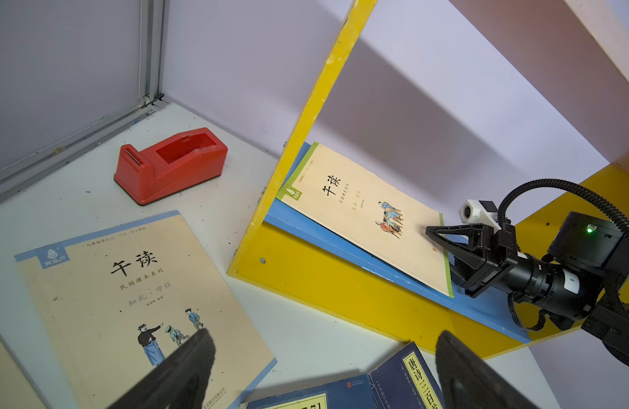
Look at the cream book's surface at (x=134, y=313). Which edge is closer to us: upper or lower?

Lower

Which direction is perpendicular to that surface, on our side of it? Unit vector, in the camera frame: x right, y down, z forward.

(0.48, -0.65, -0.60)

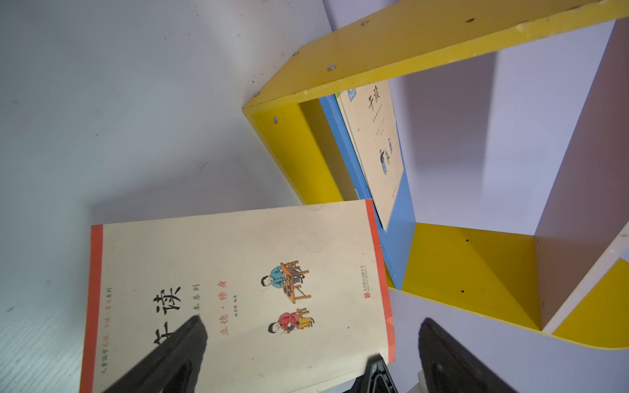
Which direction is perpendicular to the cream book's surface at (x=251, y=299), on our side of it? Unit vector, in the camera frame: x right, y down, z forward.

(0.31, -0.21, -0.93)

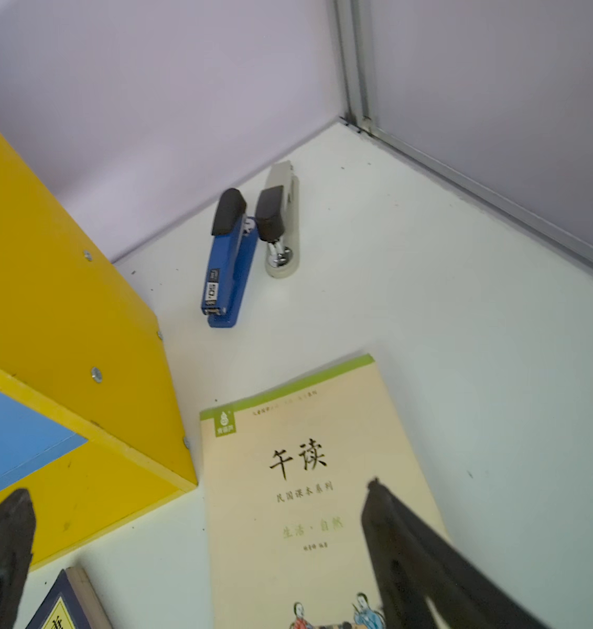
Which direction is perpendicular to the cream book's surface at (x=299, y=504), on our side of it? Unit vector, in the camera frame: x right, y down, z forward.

(-0.22, -0.54, -0.81)

